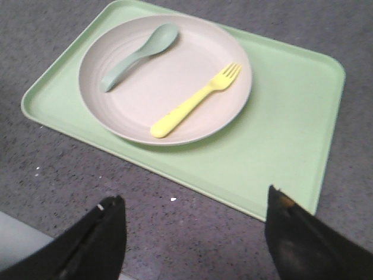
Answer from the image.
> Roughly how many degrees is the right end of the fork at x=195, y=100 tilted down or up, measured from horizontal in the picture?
39° up
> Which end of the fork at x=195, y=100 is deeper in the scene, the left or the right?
right
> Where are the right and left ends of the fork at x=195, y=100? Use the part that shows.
x=240, y=65 and x=152, y=135
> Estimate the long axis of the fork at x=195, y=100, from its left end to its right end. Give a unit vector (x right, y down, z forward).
x=0.70, y=-0.60, z=0.38
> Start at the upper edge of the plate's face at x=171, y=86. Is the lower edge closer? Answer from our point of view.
yes
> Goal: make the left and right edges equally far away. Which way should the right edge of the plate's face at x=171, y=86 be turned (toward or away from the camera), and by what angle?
turn it 3° away from the camera
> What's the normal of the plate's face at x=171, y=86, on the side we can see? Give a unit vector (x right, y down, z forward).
x=0.00, y=-0.50, z=-0.87
